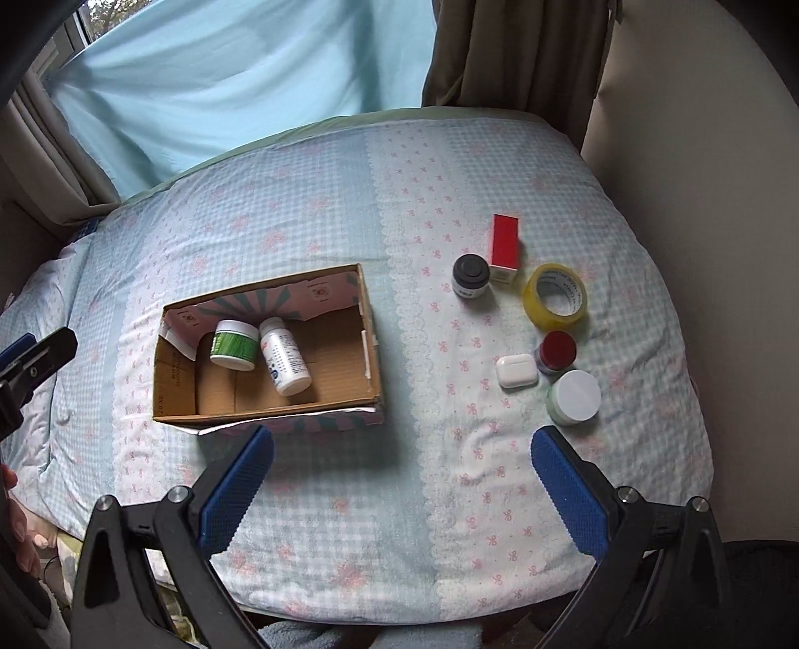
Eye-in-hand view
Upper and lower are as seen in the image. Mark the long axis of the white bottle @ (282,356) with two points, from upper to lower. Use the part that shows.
(268,318) and (298,393)
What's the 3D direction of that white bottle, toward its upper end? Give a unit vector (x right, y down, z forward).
(-0.50, -0.77, 0.39)
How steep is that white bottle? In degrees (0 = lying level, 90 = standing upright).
2 degrees
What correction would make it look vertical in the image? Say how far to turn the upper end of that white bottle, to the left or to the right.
Turn it right by 22 degrees
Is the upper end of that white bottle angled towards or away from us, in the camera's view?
Away
